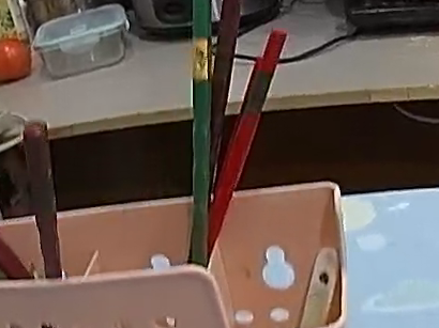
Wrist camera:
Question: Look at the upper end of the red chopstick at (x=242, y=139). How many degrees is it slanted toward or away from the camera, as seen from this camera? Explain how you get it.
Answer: Ends: upper (x=277, y=29); lower (x=205, y=249)
Axis, lower to upper (right, down, forward): (0.31, -0.94, -0.12)
Result: 4 degrees toward

